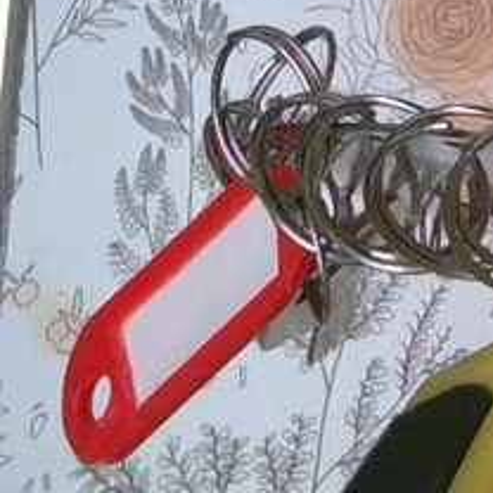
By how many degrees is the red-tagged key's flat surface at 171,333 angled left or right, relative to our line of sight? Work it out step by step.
Normal (right, down, forward): x=-0.68, y=-0.08, z=-0.72
Result: Left by 46°.
